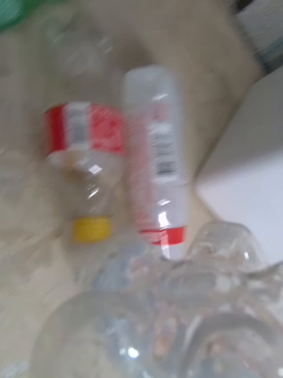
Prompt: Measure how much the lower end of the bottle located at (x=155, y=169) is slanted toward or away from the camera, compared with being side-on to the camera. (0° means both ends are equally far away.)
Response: toward the camera by 3 degrees

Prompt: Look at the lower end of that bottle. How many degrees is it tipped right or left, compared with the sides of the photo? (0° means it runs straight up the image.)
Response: right by 5 degrees

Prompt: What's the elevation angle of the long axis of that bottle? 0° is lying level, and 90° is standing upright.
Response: 8 degrees

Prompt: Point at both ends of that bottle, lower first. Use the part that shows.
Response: (x=163, y=260) and (x=146, y=65)

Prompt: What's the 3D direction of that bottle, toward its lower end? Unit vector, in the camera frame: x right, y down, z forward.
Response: (0.08, 1.00, 0.00)

